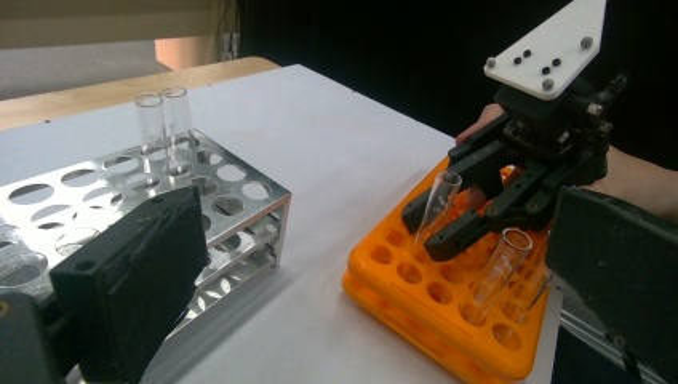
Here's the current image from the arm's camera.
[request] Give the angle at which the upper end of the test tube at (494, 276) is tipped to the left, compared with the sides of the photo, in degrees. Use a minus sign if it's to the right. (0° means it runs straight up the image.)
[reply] -31
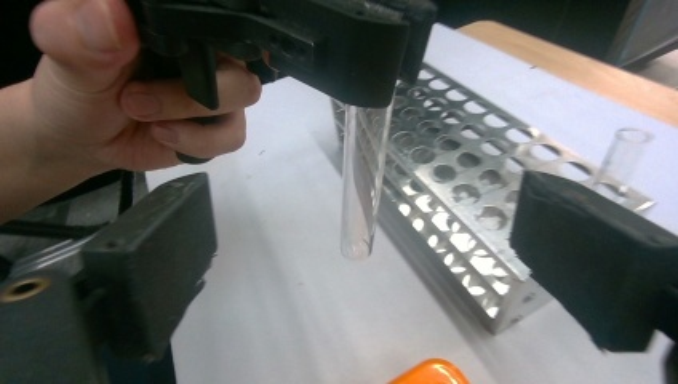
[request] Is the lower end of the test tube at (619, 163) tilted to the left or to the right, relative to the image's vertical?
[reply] left
